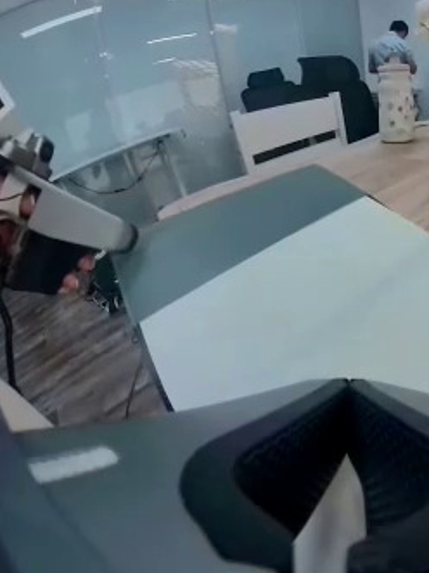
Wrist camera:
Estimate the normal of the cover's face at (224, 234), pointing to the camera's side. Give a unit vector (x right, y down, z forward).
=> [-0.33, -0.57, -0.75]
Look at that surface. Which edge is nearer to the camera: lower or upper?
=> the lower edge
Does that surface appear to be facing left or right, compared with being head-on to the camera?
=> left
